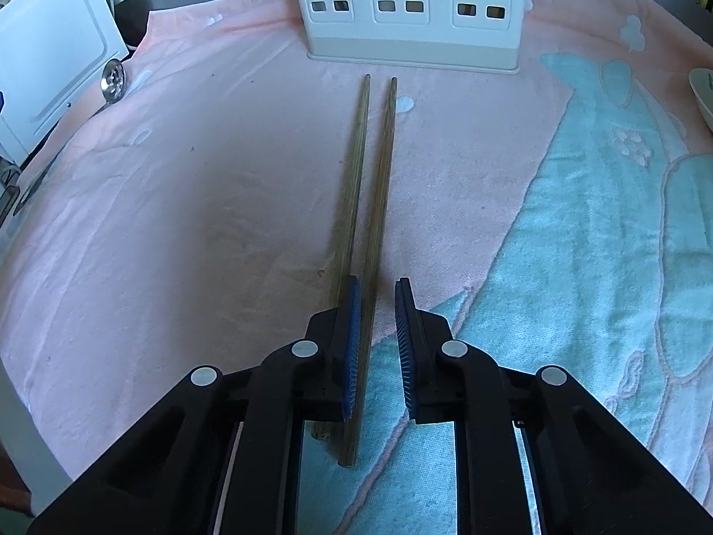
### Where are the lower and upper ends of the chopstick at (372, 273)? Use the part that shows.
(350, 467) and (393, 77)

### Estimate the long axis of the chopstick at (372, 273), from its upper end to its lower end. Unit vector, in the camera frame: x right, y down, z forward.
x=-0.12, y=0.89, z=-0.44

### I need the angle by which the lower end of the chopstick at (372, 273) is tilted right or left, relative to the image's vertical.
6° left.

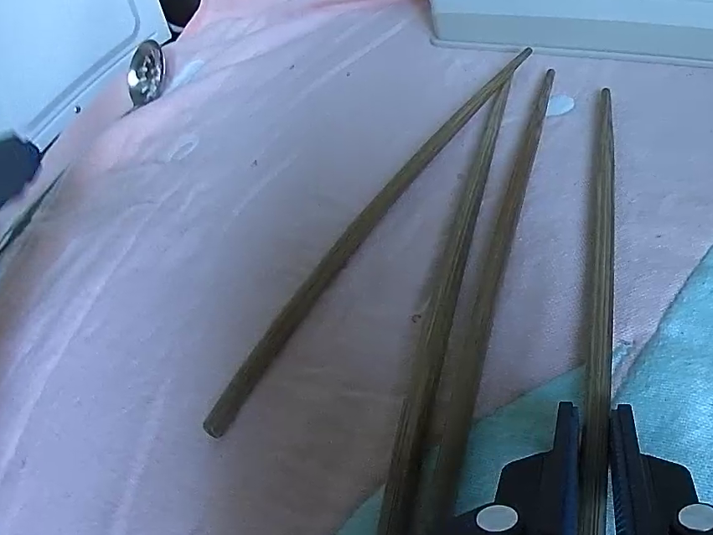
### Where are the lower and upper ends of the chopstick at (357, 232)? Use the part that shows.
(211, 436) and (531, 49)

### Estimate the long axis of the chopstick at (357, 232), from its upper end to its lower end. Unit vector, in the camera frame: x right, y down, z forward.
x=-0.57, y=0.71, z=-0.41

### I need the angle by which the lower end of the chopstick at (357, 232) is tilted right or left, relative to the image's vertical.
40° left.

